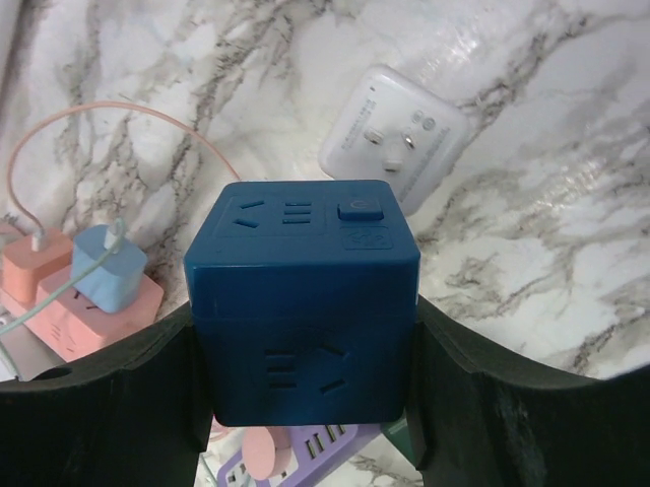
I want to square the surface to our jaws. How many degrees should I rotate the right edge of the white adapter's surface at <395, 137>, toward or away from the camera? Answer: Turn it away from the camera by 11 deg.
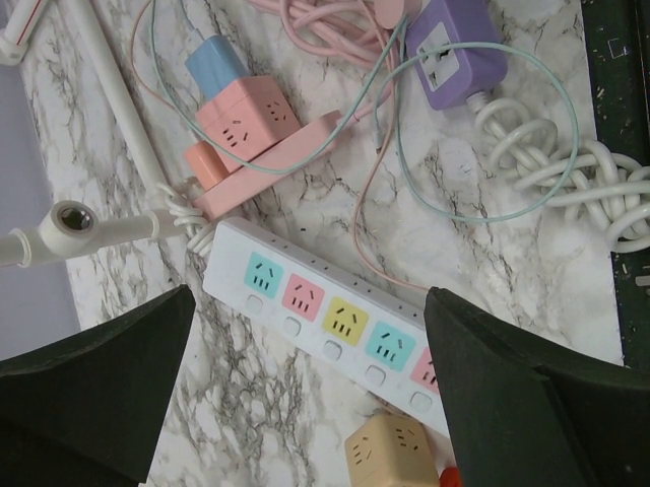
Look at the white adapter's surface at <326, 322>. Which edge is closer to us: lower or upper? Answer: The upper edge.
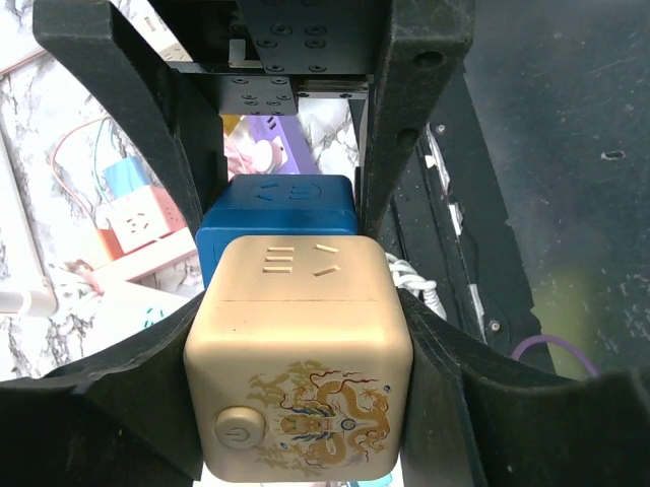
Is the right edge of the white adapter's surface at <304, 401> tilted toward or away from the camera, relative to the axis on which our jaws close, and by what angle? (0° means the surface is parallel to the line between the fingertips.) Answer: Away from the camera by 2 deg.
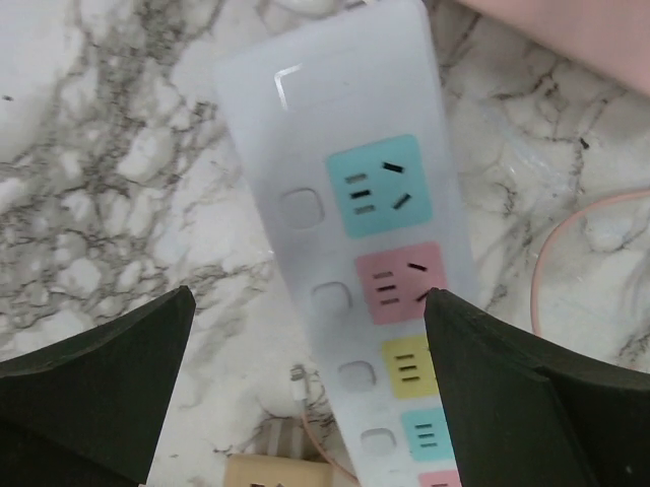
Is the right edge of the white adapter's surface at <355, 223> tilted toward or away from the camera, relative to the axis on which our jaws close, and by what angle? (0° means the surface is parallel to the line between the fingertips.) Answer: Toward the camera by 8 deg.
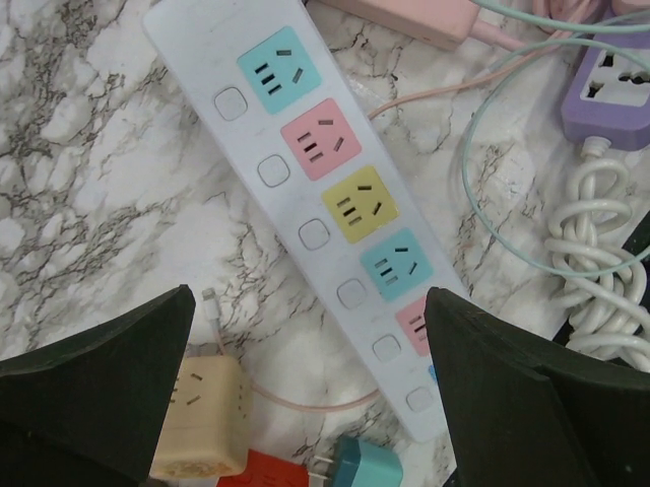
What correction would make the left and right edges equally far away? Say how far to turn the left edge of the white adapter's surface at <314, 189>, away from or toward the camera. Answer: 0 deg.
